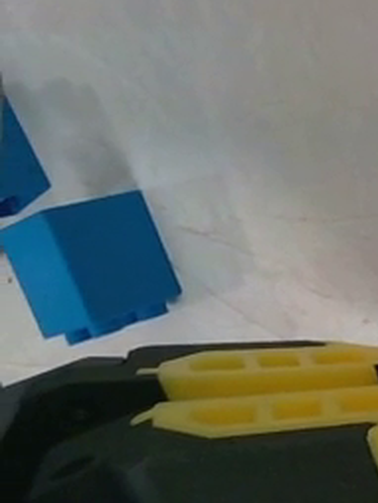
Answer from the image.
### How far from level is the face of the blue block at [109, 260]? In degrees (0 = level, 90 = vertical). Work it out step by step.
Normal (right, down, forward): x=0.52, y=-0.17, z=-0.84
Up: x=-0.80, y=0.27, z=-0.54
Result: 90 degrees.

